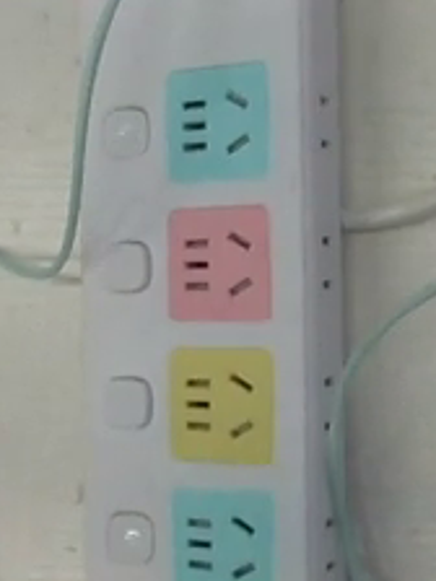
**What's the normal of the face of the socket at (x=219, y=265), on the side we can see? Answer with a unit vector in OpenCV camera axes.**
[-0.41, 0.01, -0.91]

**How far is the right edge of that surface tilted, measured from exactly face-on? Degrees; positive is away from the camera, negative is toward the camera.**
-24

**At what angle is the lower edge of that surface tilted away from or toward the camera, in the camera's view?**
toward by 1 deg

